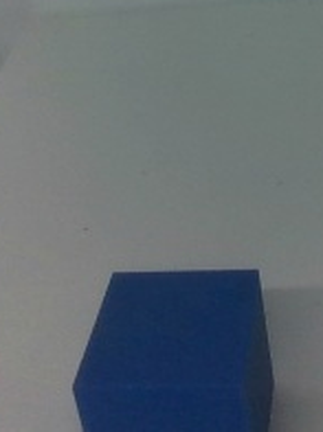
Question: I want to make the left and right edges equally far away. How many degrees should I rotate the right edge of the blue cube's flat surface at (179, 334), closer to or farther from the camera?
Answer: turn it 13° farther from the camera

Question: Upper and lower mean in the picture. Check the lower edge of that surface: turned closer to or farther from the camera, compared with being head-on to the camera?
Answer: closer

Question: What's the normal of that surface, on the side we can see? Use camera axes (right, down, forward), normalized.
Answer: [-0.17, -0.77, -0.62]

